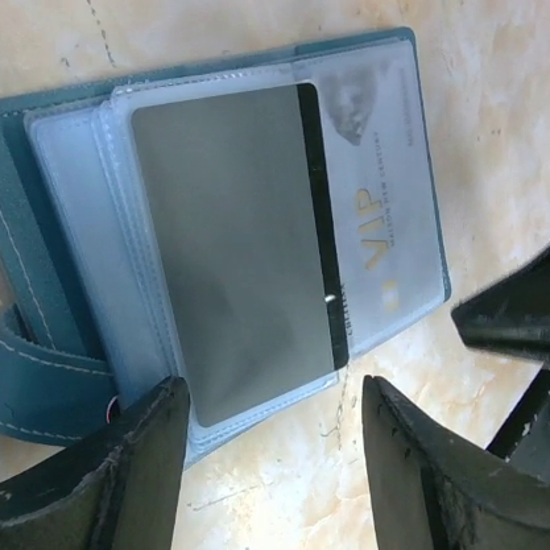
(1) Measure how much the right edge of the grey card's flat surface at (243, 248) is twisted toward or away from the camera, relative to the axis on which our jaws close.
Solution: 41° away
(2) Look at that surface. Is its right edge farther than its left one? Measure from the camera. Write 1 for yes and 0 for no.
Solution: 1
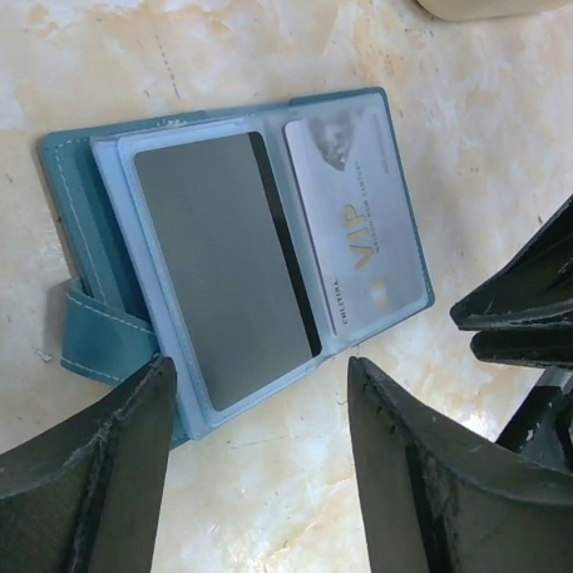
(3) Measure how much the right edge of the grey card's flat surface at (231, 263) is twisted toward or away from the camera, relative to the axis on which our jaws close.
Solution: 39° away
